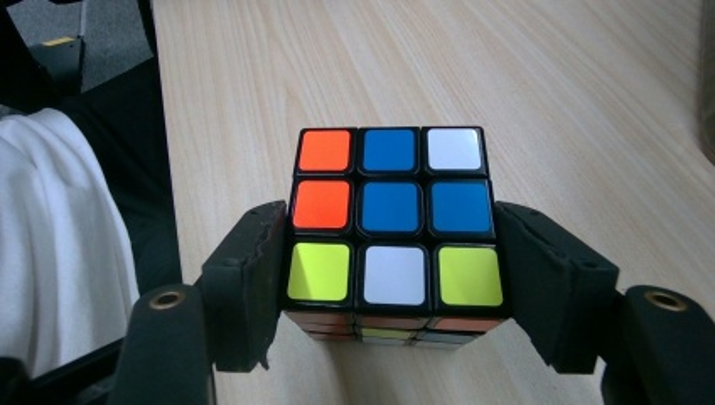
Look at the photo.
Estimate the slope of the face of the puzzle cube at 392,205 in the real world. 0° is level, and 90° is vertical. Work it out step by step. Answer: Normal (right, down, forward): x=-0.07, y=-0.43, z=-0.90
Up: x=-0.06, y=-0.46, z=-0.88
Result: 2°
